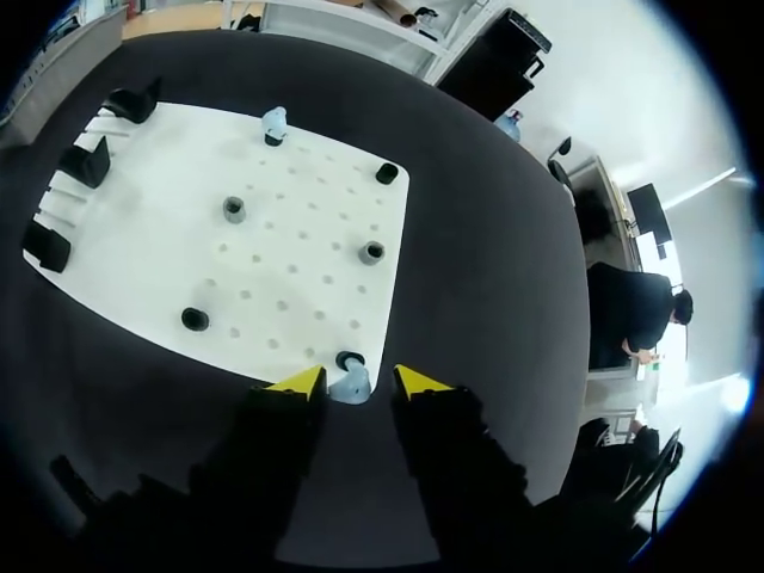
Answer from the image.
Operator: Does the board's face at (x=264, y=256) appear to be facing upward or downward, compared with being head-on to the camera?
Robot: Up.
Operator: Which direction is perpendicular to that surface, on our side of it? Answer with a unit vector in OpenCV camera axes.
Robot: x=0.43, y=-0.19, z=-0.88
